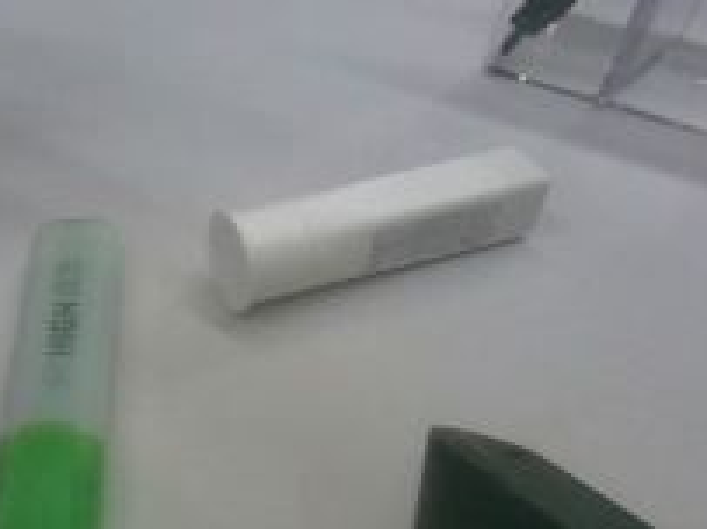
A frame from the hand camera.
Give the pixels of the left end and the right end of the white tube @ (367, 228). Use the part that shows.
(211, 265) and (549, 185)
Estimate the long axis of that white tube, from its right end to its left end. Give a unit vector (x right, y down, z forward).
x=-0.83, y=0.19, z=-0.53
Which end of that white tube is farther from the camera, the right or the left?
Right
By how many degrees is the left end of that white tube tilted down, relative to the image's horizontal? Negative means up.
13
